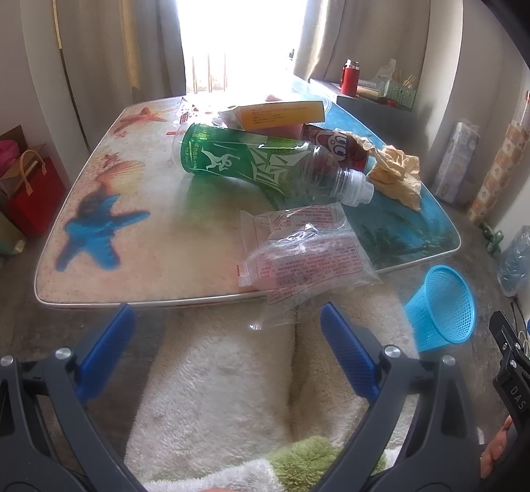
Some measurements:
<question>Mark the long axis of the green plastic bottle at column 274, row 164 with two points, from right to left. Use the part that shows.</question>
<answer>column 372, row 196 and column 172, row 143</answer>
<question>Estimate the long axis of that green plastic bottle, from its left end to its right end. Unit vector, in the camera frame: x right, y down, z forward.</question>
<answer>(0.96, 0.29, -0.01)</answer>
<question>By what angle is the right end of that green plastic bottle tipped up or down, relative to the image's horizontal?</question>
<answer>Down by 15°</answer>
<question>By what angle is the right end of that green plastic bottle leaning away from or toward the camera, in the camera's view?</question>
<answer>Toward by 4°</answer>
